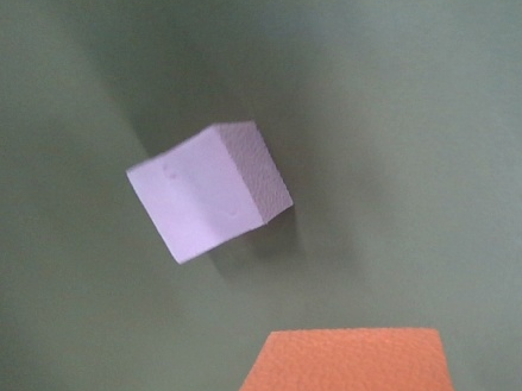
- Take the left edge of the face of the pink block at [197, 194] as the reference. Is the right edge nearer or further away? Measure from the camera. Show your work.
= Normal (right, down, forward): (-0.38, 0.15, -0.91)
Result: Nearer.
